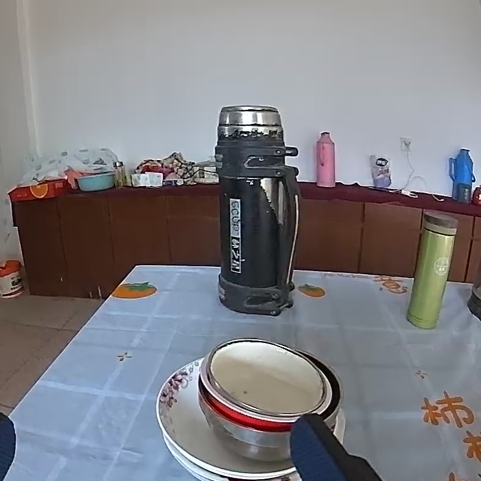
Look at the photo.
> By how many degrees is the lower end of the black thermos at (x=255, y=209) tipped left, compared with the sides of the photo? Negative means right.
-3
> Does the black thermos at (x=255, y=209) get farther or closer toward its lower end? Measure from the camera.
Farther
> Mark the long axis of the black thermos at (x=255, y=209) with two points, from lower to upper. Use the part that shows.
(x=258, y=315) and (x=246, y=105)
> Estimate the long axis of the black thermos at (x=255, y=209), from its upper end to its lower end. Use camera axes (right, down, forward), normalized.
(0.04, 0.96, 0.26)
